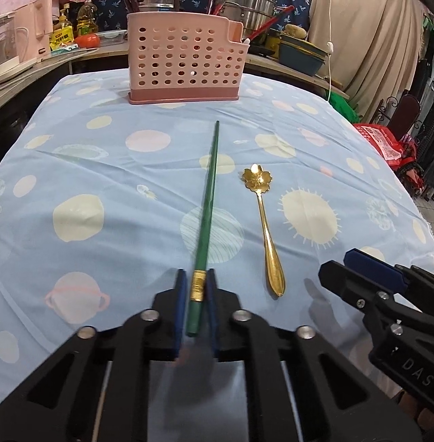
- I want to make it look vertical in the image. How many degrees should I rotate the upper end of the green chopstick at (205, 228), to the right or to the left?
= Turn it 7° left
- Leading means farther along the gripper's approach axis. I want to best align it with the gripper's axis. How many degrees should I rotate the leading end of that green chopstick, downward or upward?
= Turn it 38° down
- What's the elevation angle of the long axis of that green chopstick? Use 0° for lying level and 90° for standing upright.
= 1°
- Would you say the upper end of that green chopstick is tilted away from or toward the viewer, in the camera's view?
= Away
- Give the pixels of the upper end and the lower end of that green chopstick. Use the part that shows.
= (217, 120) and (191, 336)
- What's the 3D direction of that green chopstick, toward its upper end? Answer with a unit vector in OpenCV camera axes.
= (0.06, -0.79, 0.61)
